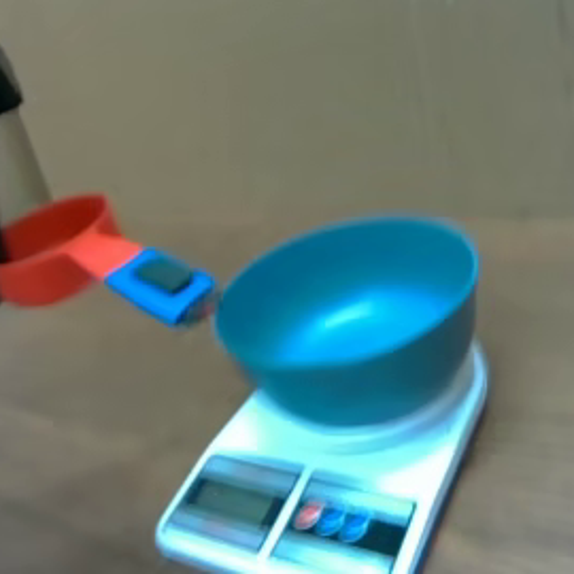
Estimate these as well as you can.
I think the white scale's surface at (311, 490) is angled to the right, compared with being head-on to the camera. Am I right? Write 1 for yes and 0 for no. 0
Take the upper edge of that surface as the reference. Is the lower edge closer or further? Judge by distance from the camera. Closer.
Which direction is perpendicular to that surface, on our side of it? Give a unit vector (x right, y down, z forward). [-0.30, -0.79, -0.53]
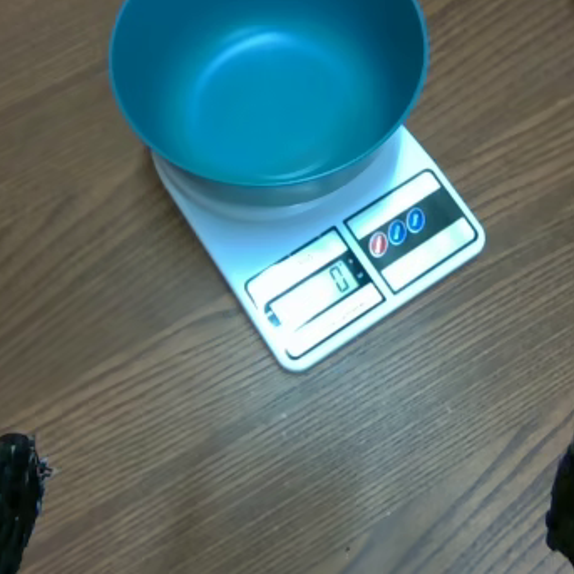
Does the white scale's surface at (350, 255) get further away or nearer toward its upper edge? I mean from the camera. Further away.
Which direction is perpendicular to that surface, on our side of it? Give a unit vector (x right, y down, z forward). [0.02, -0.20, -0.98]
